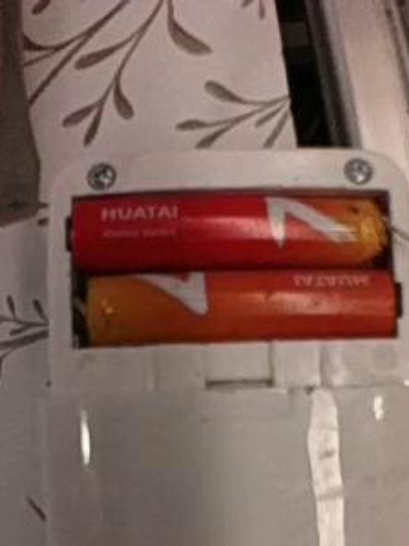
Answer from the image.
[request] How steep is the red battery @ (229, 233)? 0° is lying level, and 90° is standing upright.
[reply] 8°
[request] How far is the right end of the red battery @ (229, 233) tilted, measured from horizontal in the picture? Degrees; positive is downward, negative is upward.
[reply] 0
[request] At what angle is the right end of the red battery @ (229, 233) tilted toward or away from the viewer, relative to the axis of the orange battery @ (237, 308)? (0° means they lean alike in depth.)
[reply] 0°
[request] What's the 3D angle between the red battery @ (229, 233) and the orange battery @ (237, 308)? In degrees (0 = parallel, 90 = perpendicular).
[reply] 3°
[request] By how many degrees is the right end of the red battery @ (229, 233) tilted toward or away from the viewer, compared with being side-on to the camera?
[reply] away by 3°
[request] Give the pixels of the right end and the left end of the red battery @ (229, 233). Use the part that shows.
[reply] (388, 238) and (70, 235)
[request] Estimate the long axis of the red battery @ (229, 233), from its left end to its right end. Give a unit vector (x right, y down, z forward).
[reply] (1.00, 0.00, 0.01)
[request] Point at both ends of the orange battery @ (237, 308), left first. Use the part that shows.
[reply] (78, 318) and (397, 304)
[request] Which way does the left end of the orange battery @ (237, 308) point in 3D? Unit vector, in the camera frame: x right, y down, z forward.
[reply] (-1.00, 0.05, 0.00)
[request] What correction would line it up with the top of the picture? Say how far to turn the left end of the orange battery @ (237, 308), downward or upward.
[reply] turn it up by 2°
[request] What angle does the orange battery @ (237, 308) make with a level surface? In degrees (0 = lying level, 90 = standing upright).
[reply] 7°
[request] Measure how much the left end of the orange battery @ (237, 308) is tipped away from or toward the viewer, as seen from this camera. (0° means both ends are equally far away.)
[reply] toward by 3°
